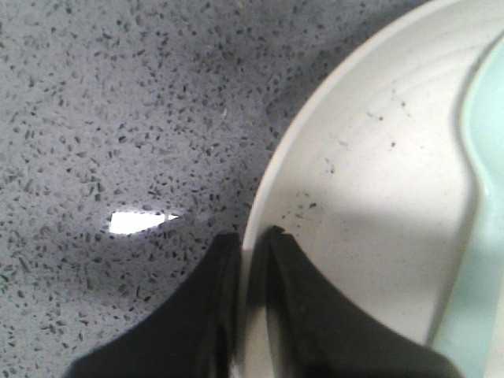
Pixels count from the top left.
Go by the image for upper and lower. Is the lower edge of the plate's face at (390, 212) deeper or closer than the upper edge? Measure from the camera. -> deeper
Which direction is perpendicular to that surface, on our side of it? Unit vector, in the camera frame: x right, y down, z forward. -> [0.04, 0.17, -0.98]
